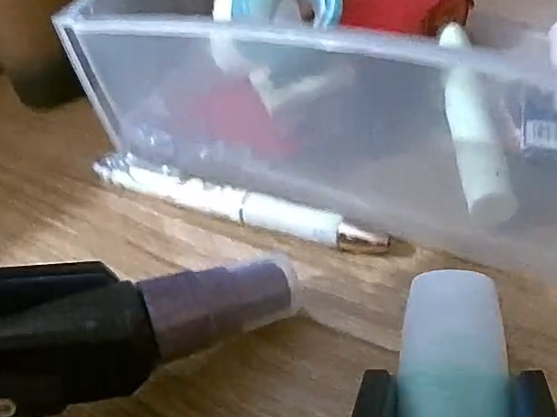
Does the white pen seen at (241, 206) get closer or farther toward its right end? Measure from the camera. Closer.
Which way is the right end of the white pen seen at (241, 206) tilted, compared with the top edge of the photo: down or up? Down.
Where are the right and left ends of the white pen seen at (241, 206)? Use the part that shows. (390, 248) and (95, 164)
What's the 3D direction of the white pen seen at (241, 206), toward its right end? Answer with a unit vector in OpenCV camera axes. (0.80, 0.22, -0.55)
